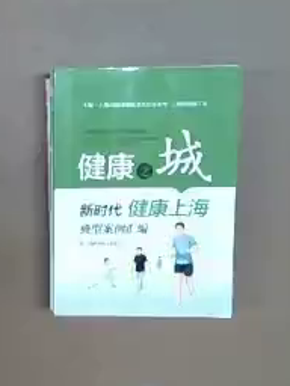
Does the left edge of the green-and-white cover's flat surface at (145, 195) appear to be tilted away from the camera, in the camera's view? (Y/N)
N
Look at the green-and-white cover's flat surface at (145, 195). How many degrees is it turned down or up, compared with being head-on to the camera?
9° down
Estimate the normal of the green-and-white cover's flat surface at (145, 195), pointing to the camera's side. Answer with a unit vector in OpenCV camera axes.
x=0.20, y=0.15, z=-0.97
